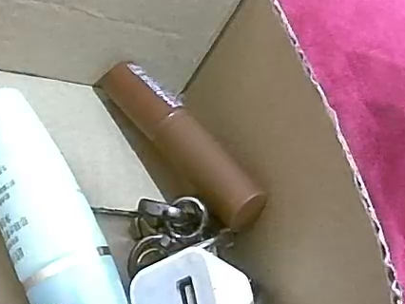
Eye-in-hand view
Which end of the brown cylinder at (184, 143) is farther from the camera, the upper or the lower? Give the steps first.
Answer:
Ends: upper (112, 67); lower (252, 222)
Axis, lower to upper (right, down, forward): x=-0.62, y=-0.65, z=0.44
Result: Upper
